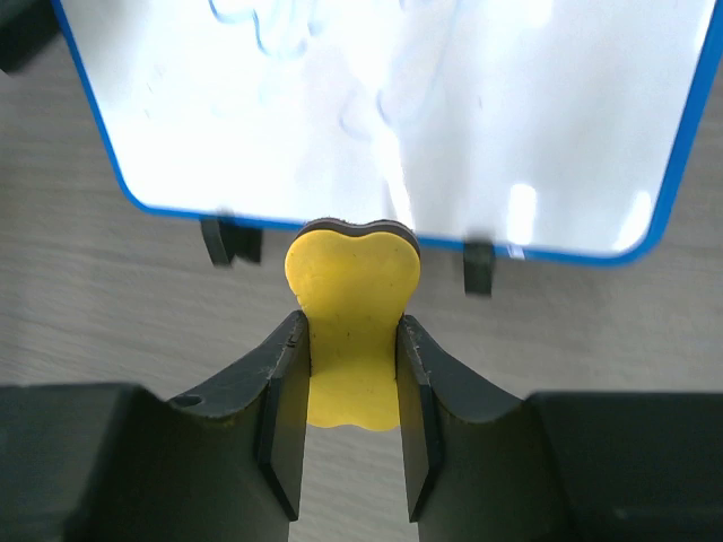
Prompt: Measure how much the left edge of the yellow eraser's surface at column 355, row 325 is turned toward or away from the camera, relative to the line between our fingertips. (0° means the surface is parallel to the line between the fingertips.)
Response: Away from the camera by 2 deg.

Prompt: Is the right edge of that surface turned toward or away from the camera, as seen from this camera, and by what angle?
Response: Toward the camera by 3 deg.

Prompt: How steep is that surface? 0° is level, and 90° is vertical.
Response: 23 deg.

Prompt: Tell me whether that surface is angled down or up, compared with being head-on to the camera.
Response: Down.

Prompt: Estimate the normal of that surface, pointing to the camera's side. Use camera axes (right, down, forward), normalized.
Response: x=-0.03, y=0.30, z=-0.95

